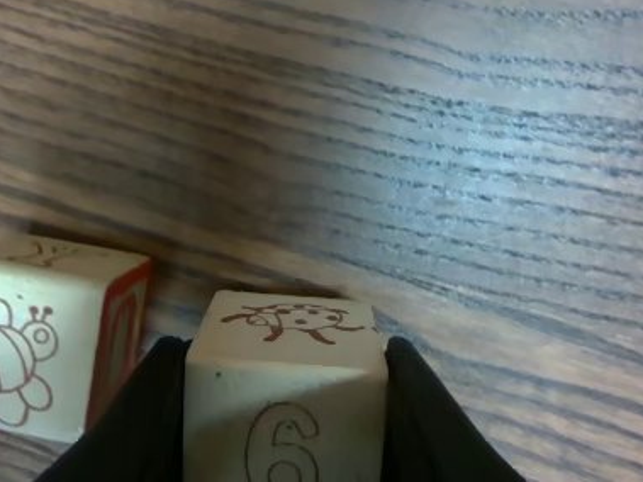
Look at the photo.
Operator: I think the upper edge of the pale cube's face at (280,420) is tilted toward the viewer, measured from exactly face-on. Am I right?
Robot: Yes
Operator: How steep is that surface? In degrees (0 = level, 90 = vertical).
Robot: 2 degrees
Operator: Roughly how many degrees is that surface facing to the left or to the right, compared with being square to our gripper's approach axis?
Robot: Left by 3 degrees
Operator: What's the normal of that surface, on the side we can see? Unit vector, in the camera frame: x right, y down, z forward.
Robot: (0.05, 0.17, -0.98)
